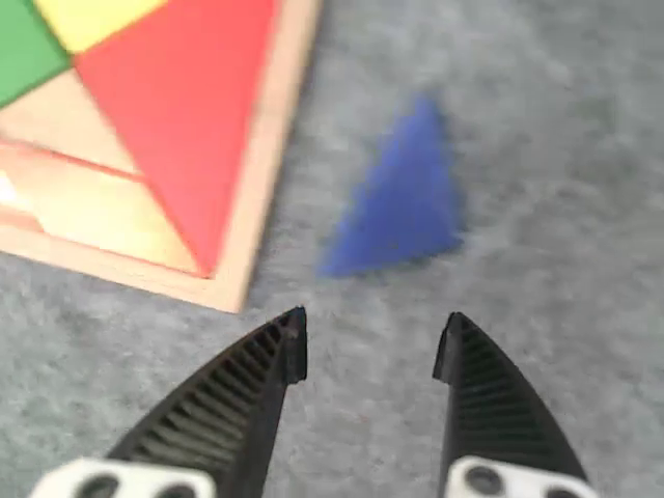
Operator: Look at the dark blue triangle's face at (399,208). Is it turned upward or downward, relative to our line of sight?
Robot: downward
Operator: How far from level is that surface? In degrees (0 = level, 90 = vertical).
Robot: 4°
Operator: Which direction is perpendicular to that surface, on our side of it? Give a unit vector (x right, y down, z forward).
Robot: x=-0.04, y=0.26, z=-0.97
